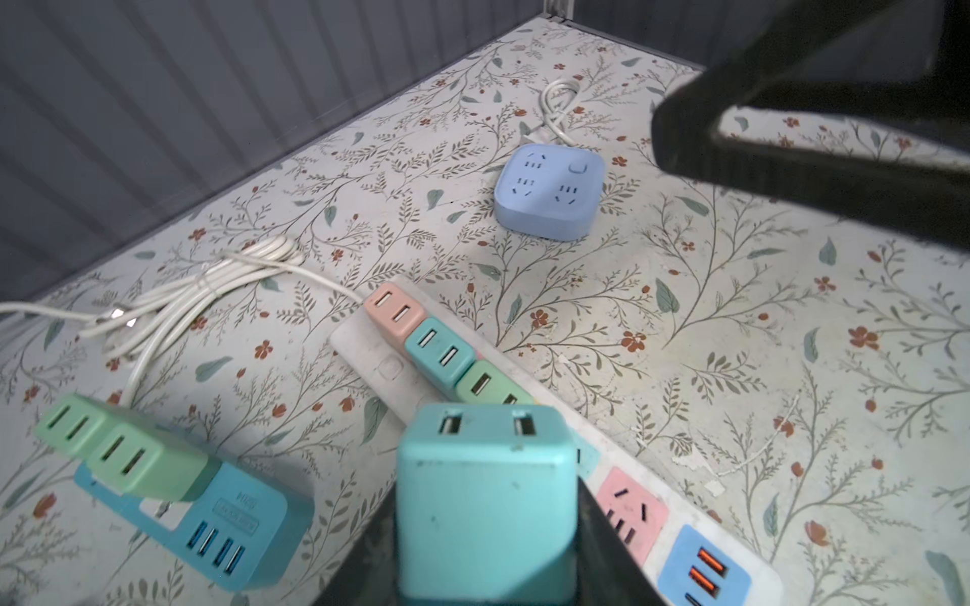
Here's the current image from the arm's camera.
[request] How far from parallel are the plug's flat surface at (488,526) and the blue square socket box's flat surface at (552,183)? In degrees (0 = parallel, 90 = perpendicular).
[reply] 35°
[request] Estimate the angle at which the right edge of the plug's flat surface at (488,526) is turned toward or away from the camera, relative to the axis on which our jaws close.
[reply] toward by 2°
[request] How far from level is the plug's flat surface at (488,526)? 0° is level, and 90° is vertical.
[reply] 36°
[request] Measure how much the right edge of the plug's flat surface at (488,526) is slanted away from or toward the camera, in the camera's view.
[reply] toward by 1°
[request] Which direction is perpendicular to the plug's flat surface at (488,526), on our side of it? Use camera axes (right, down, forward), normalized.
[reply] [-0.03, 0.05, -1.00]
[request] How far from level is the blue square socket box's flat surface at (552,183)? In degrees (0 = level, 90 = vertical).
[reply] 0°
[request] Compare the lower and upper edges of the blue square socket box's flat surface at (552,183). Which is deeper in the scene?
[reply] upper
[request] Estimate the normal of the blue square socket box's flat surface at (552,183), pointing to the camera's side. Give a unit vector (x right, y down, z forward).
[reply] [-0.10, -0.53, -0.84]
